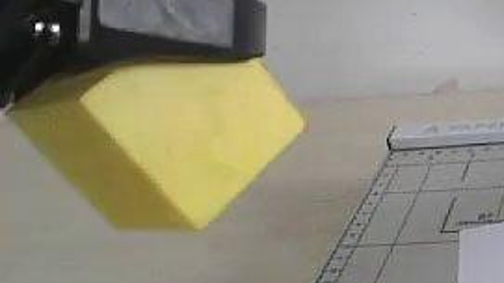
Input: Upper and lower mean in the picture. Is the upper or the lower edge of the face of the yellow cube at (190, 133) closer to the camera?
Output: the lower edge
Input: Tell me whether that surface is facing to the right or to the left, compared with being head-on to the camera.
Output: to the right
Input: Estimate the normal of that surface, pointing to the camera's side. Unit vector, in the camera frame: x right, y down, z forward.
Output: (0.54, -0.17, -0.82)
